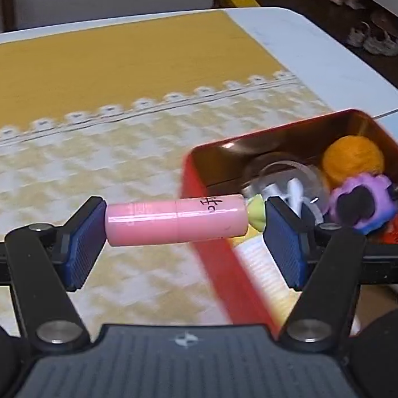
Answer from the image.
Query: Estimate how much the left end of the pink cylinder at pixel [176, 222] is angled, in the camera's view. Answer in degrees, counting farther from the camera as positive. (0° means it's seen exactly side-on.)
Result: -4
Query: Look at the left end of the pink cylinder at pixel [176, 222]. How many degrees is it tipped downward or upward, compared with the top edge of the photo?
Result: 6° down
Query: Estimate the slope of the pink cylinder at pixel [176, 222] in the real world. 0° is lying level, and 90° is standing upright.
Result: 5°
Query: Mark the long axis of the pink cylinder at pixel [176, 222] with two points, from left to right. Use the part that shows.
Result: [105, 227] and [247, 214]
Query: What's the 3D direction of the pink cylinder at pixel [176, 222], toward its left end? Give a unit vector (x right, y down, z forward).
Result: x=-0.99, y=0.10, z=-0.13
